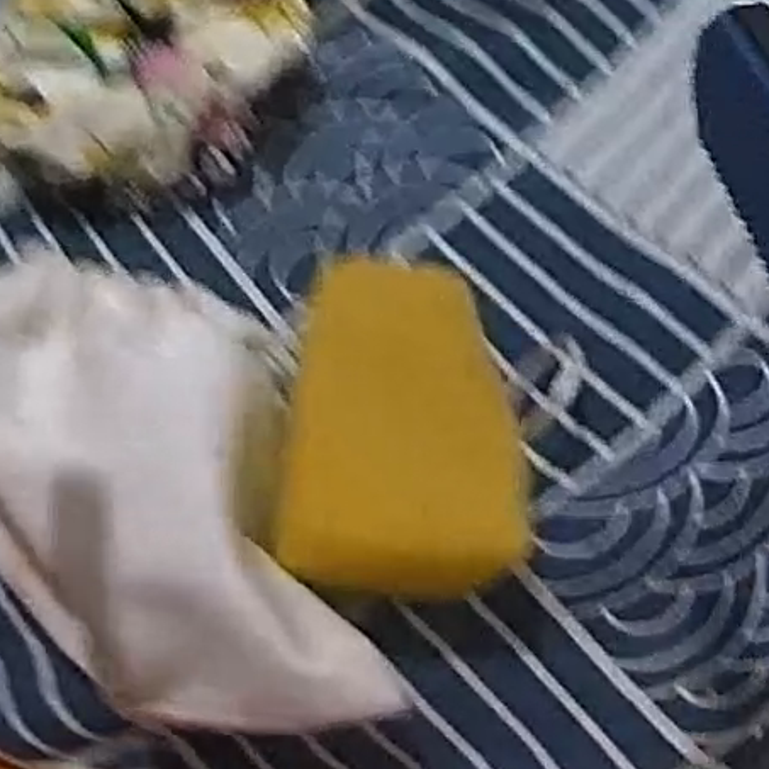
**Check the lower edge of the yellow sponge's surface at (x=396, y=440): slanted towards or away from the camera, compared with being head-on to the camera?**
towards

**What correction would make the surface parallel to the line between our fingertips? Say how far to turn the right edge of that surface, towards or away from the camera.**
turn it away from the camera by 6°

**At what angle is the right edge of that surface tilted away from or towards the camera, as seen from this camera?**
towards by 2°

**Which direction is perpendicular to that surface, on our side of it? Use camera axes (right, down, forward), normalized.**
(-0.05, -0.50, -0.86)

